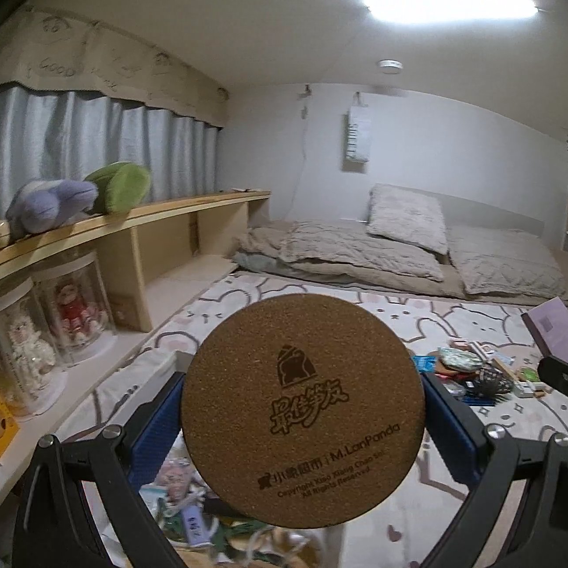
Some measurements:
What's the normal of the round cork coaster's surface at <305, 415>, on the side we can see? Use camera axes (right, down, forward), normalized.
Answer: (-0.04, -0.48, -0.88)
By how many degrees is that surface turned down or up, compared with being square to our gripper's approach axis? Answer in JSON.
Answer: {"direction": "up", "degrees": 41}
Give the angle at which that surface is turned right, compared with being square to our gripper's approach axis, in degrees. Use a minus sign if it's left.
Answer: 0
